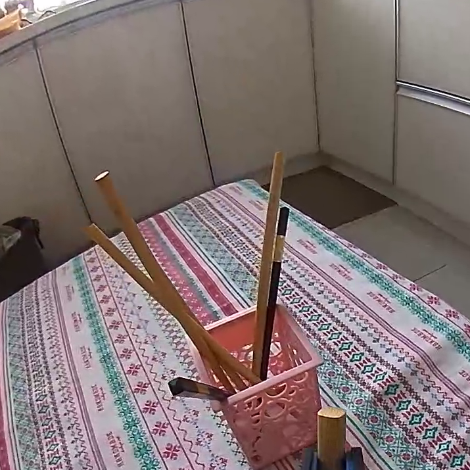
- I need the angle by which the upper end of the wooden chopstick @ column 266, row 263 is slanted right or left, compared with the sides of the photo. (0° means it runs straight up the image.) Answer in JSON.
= {"direction": "right", "degrees": 7}
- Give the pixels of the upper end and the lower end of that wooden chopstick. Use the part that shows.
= column 281, row 151 and column 255, row 376
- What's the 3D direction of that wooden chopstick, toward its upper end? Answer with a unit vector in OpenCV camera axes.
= x=0.10, y=-0.99, z=0.04
